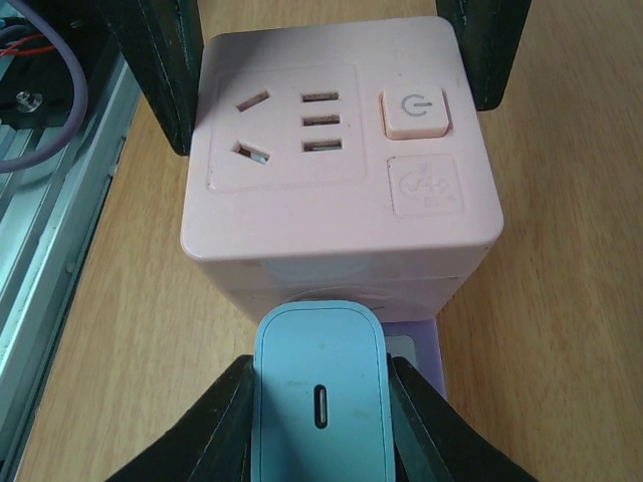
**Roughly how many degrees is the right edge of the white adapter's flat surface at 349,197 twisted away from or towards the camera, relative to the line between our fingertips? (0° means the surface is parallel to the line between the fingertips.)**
3° towards the camera

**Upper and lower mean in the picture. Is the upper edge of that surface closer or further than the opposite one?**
further

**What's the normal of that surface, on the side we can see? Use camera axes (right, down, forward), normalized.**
x=-0.05, y=-0.40, z=-0.92

